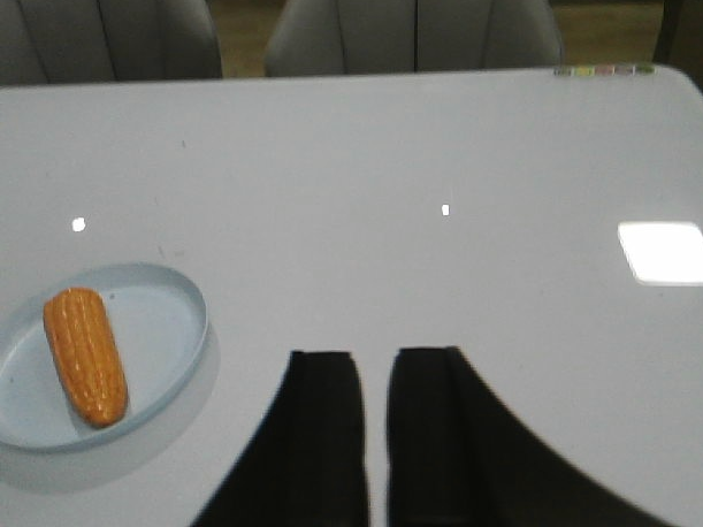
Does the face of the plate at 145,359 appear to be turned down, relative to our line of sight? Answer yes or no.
no
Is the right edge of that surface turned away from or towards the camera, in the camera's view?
towards
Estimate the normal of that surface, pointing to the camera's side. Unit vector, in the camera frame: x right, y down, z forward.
[-0.08, -0.74, -0.67]
